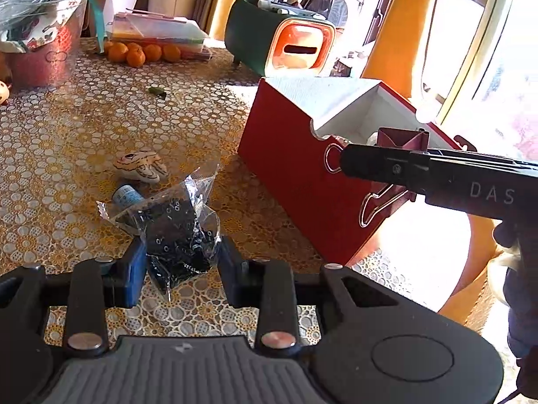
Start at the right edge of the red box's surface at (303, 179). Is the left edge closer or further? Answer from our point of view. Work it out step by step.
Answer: Normal (right, down, forward): x=-0.75, y=0.21, z=-0.63
Result: Further.
